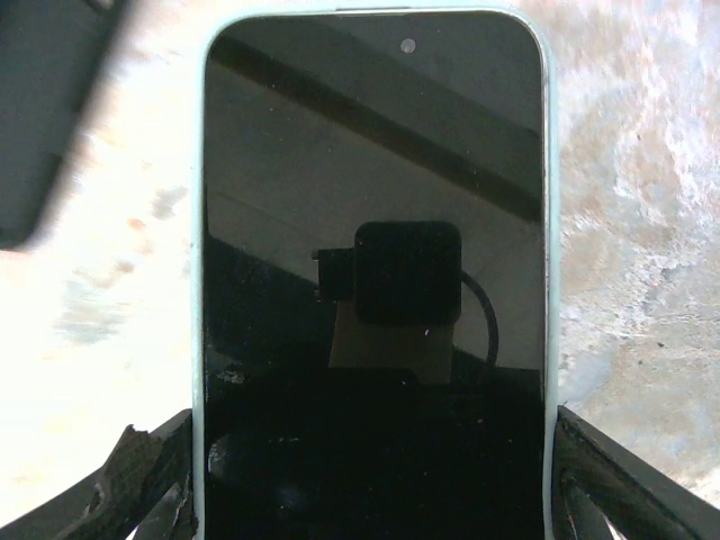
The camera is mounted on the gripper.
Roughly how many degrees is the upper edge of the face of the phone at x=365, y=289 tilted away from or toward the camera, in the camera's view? 1 degree away
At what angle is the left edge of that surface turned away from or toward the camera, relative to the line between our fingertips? 1 degree away
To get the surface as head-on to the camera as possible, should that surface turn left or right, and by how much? Turn it 2 degrees right
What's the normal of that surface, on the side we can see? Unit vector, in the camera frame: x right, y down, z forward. [-0.05, -0.05, -1.00]
